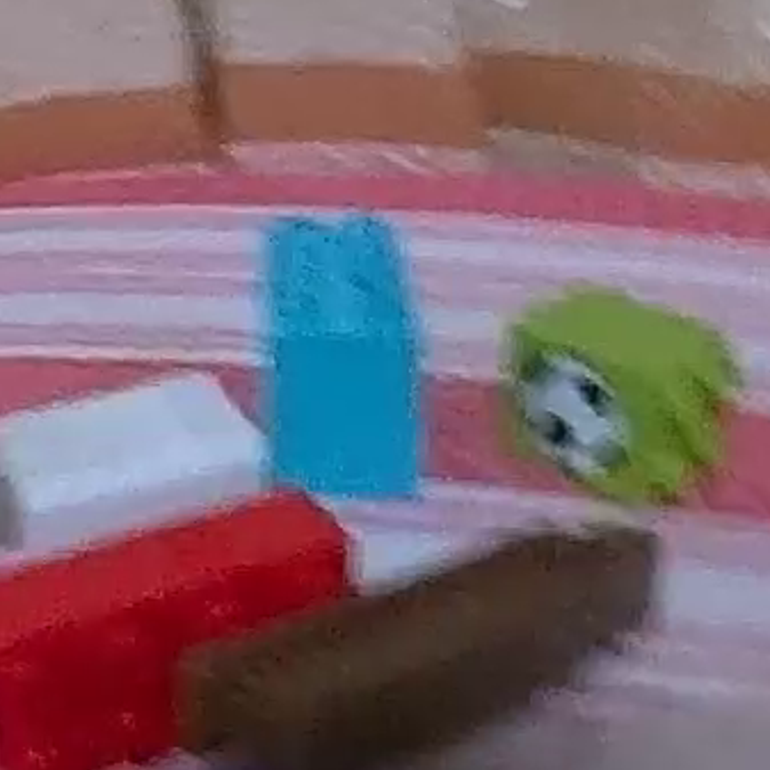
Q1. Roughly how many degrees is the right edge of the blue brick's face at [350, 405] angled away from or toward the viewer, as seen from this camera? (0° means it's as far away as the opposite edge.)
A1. 6 degrees away from the viewer

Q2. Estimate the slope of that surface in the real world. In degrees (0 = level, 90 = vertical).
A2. 89 degrees

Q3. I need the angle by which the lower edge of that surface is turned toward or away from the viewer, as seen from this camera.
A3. 25 degrees away from the viewer

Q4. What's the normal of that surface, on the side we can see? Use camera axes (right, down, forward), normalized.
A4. (0.12, 0.42, -0.90)

